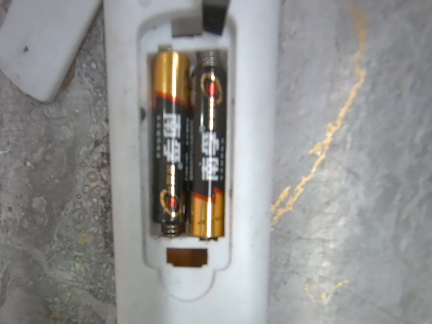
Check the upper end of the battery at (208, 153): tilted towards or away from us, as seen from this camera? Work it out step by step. Ends: upper (210, 51); lower (207, 238)
Axis, lower to upper (right, down, forward): [0.01, -0.99, 0.13]
Result: away
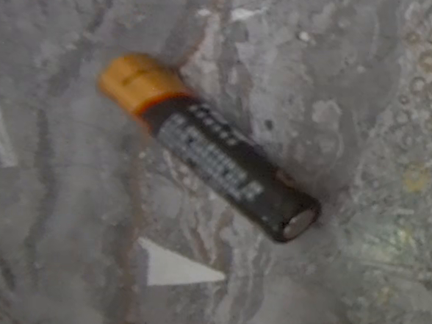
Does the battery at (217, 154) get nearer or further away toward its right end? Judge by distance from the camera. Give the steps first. Ends: right (301, 233); left (116, 58)
Axis, left to right (right, down, forward): [0.56, 0.64, -0.53]
Result: nearer
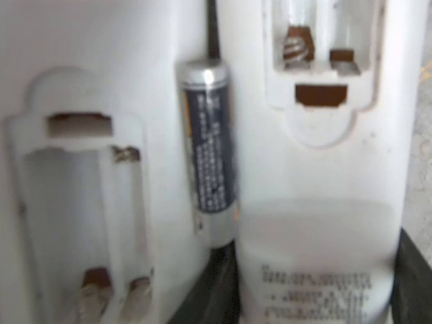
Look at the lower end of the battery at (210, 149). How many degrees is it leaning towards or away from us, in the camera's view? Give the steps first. Ends: lower (219, 247); upper (203, 60)
Axis, upper to lower (right, down, forward): [0.11, 0.87, 0.49]
Result: 29 deg away
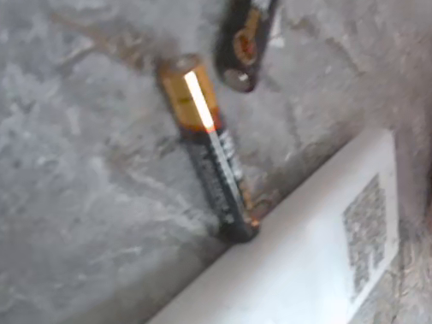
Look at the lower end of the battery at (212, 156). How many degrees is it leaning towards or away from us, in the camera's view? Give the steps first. Ends: lower (244, 242); upper (176, 57)
Axis, upper to lower (right, down, forward): [0.32, 0.85, 0.42]
Result: 25 deg away
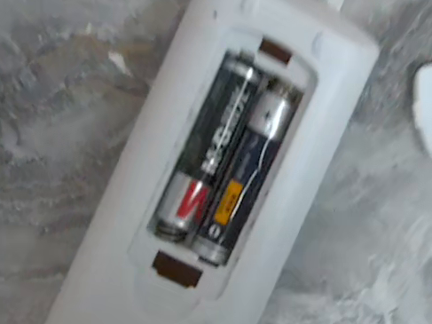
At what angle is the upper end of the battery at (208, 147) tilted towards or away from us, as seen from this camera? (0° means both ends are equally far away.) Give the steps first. Ends: upper (249, 55); lower (166, 239)
Axis, lower to upper (right, down, forward): [0.43, -0.90, 0.00]
Result: 1 deg away
